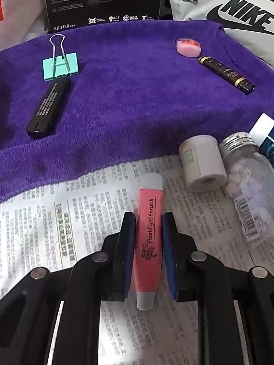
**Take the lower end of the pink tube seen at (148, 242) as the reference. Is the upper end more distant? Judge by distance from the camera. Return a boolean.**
true

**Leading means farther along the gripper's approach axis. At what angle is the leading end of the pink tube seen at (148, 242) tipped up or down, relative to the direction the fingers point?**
up by 45°

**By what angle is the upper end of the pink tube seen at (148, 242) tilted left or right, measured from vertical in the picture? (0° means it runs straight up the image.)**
right by 4°

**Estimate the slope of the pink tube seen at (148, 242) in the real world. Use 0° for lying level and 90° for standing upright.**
0°

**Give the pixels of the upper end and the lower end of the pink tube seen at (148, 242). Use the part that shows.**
(153, 173) and (143, 310)

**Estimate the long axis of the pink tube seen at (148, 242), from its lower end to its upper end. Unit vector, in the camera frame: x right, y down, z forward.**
[0.09, -0.90, 0.42]

